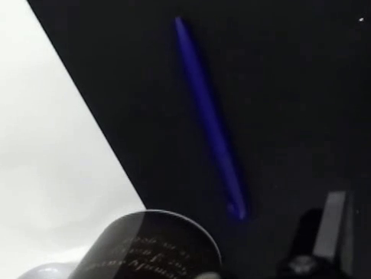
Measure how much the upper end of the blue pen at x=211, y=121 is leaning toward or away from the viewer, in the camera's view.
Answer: toward by 19 degrees
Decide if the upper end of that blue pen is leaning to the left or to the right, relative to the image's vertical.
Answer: left
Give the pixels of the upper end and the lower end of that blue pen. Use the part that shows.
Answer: x=176, y=17 and x=244, y=219
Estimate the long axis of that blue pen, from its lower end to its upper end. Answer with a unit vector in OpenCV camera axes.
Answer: [-0.30, -0.89, -0.33]
